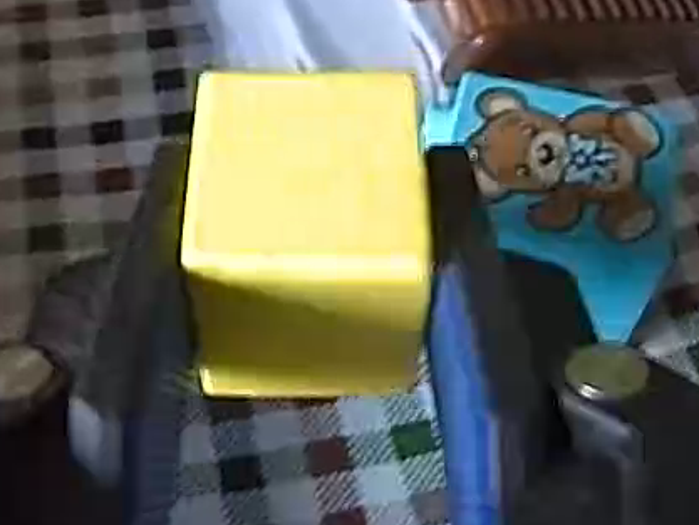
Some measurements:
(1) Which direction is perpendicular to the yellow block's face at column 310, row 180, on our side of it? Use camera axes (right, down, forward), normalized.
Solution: (0.05, -0.54, -0.84)
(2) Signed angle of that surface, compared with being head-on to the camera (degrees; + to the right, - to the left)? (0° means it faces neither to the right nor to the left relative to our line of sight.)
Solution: 2
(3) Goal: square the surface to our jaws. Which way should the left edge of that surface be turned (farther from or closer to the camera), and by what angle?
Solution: Turn it 1° farther from the camera.
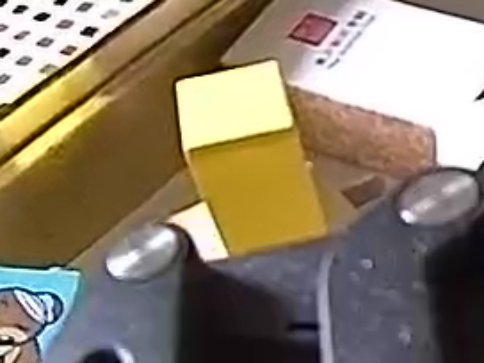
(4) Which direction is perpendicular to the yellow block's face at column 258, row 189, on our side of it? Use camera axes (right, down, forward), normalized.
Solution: (0.09, 0.52, -0.85)
